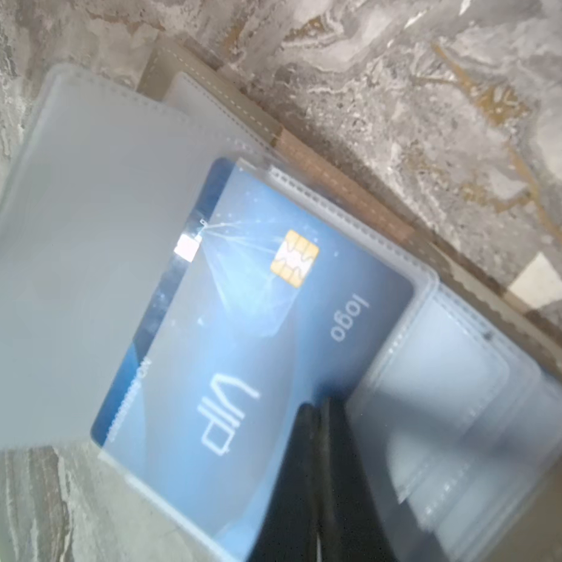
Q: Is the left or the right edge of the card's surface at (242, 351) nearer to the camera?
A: The right edge.
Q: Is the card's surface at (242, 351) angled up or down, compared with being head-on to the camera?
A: Down.
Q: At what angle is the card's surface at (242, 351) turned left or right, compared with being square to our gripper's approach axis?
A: Left by 19 degrees.
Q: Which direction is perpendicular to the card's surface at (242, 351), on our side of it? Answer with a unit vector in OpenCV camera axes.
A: [-0.37, 0.22, -0.90]
